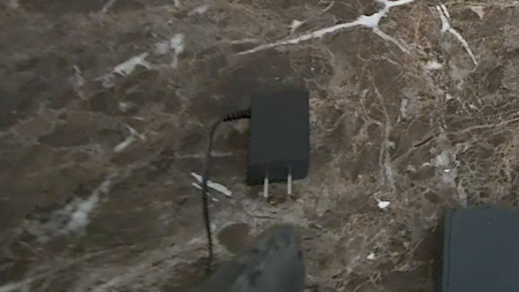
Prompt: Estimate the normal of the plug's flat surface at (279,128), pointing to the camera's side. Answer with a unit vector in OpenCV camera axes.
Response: x=-0.01, y=-0.48, z=-0.88

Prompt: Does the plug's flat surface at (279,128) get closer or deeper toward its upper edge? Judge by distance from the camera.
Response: Deeper.

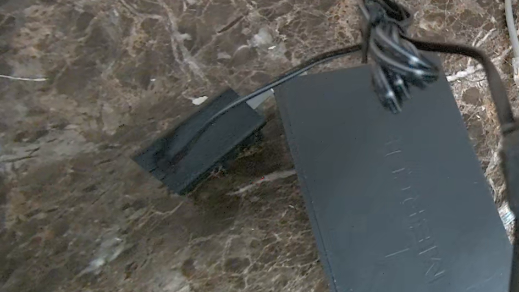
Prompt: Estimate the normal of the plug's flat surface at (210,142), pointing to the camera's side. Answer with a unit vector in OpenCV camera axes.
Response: x=-0.25, y=-0.23, z=-0.94

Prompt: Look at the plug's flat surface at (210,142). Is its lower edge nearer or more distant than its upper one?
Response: Nearer.

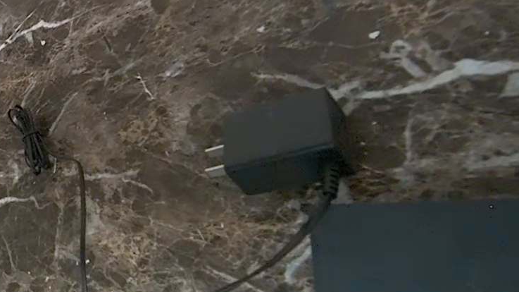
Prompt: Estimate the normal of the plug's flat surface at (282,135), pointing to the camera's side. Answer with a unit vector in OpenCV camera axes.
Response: x=-0.42, y=-0.32, z=-0.85

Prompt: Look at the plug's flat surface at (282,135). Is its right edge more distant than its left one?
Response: No.

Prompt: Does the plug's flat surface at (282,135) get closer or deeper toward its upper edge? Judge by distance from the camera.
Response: Deeper.

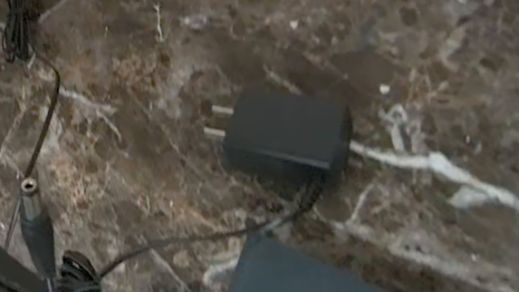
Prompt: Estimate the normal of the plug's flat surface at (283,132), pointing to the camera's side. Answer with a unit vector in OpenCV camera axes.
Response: x=-0.22, y=-0.36, z=-0.91

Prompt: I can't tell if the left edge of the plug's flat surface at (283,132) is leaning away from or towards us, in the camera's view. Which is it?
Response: Away.

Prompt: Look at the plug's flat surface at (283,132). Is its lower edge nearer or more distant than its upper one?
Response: Nearer.

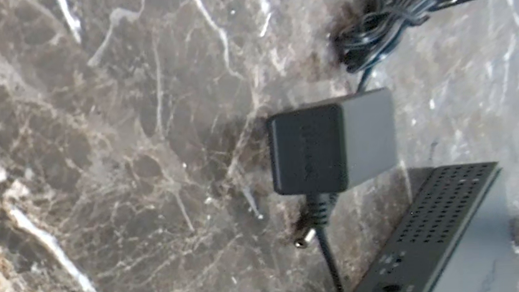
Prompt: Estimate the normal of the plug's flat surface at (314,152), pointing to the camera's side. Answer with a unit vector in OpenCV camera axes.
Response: x=-0.38, y=0.06, z=-0.92

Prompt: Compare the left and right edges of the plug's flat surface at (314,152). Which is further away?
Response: Left.

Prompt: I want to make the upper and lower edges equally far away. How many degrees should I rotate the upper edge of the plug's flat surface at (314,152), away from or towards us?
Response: Turn it away from us by 4 degrees.

